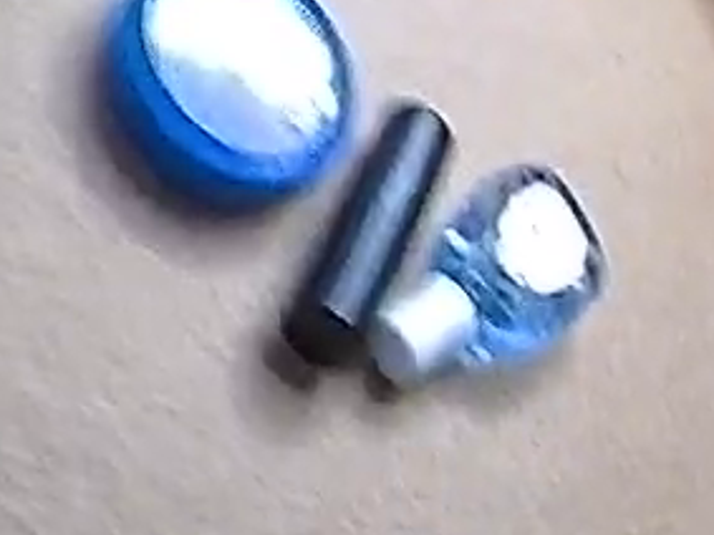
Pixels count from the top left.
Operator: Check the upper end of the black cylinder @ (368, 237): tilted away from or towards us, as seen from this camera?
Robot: away from us
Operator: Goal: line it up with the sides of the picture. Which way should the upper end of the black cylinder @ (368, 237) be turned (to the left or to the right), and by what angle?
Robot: turn it to the left by 26°
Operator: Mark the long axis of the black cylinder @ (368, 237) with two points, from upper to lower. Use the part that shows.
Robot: (429, 106) and (303, 364)
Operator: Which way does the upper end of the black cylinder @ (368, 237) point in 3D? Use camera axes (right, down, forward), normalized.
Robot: (0.40, -0.72, 0.57)
